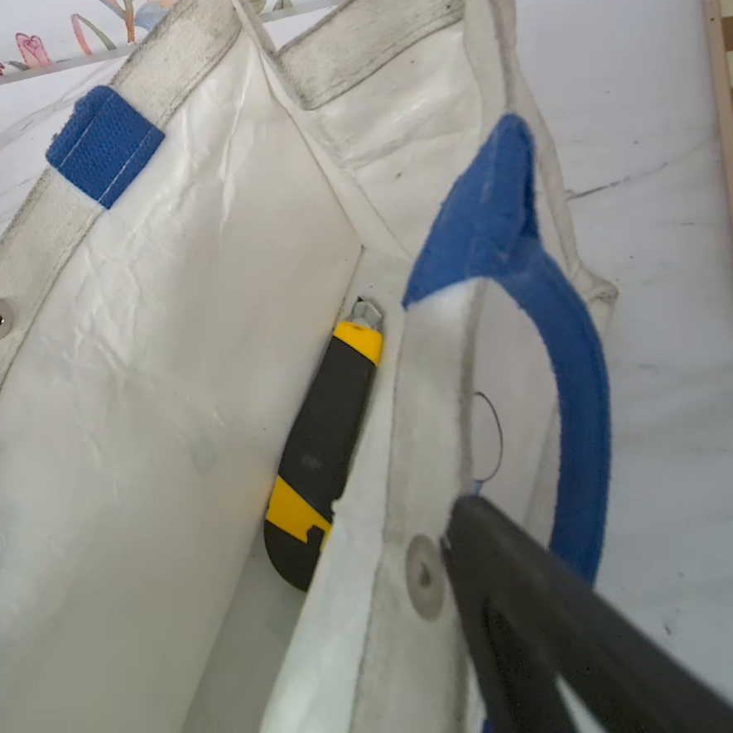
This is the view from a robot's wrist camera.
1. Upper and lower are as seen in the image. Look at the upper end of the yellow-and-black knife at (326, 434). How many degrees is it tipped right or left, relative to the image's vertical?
Right by 19°.
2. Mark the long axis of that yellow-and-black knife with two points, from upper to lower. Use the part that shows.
(370, 305) and (277, 577)
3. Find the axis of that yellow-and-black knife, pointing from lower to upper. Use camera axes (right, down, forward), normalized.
[0.34, -0.91, 0.25]
